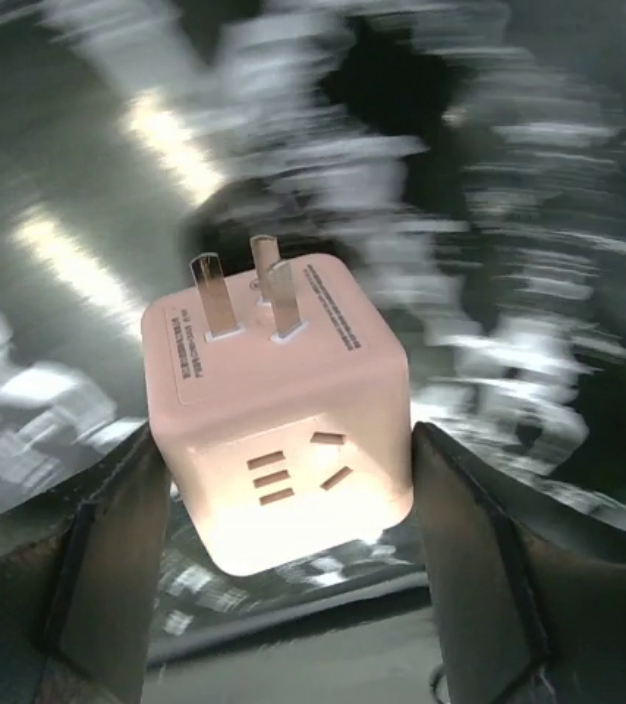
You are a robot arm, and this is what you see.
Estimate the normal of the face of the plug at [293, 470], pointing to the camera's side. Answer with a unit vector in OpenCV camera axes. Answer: x=0.21, y=0.52, z=-0.83
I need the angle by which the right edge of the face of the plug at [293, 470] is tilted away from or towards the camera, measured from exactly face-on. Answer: 14 degrees away from the camera.
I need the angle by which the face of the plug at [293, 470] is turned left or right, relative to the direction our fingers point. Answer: 11 degrees right.
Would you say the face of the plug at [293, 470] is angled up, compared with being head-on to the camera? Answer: No.
